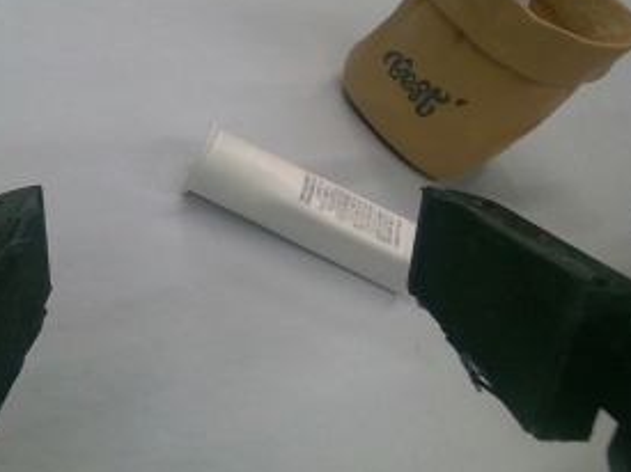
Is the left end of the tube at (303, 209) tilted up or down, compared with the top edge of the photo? up
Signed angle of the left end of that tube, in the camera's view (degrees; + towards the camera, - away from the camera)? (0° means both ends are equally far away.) 15
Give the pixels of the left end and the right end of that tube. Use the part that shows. (198, 158) and (419, 264)
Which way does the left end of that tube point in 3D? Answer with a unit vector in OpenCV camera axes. (-0.86, -0.42, -0.28)
